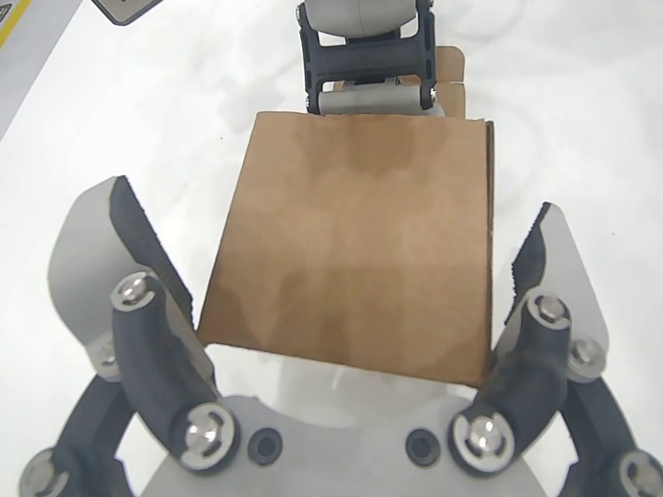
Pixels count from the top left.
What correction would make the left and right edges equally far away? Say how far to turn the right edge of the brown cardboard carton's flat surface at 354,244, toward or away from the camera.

Turn it 7 degrees away from the camera

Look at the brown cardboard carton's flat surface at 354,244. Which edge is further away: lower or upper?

Upper

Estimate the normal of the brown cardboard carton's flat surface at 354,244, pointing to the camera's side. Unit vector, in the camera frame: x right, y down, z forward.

x=-0.17, y=-0.29, z=-0.94

